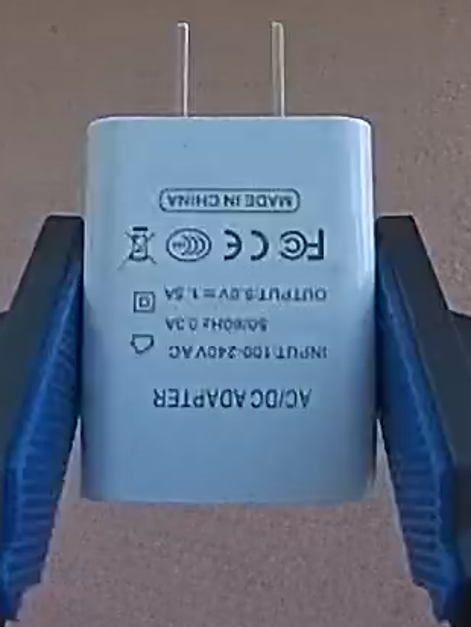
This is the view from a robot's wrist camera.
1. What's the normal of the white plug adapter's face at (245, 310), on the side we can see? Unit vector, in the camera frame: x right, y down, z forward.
(0.03, -0.10, -0.99)
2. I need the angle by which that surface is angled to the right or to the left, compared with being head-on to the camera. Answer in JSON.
{"direction": "right", "degrees": 2}
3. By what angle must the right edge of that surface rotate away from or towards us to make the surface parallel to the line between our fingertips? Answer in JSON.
{"turn": "towards", "degrees": 1}
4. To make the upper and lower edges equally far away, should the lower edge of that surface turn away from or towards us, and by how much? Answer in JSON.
{"turn": "away", "degrees": 6}
